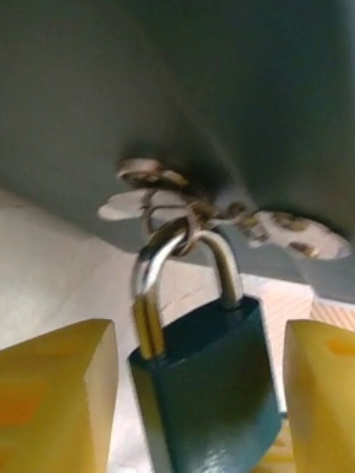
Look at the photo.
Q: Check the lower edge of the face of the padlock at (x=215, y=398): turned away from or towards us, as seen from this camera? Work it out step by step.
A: Normal (right, down, forward): [0.58, 0.14, -0.80]
Result: Away
